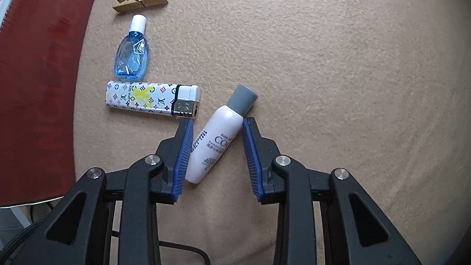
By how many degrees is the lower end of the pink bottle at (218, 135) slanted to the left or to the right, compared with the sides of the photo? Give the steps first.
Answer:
Ends: lower (186, 181); upper (248, 87)
Result: 34° left
